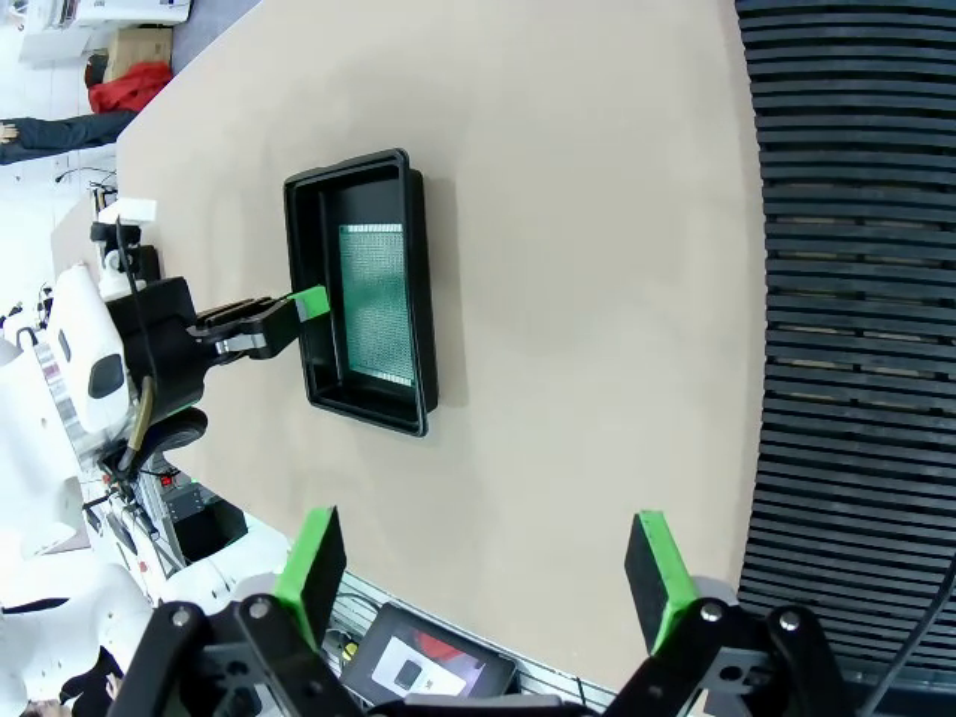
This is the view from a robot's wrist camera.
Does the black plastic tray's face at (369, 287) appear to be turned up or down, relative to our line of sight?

down

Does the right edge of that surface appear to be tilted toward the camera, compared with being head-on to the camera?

yep

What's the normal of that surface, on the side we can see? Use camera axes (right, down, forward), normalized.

[-0.59, 0.23, -0.77]

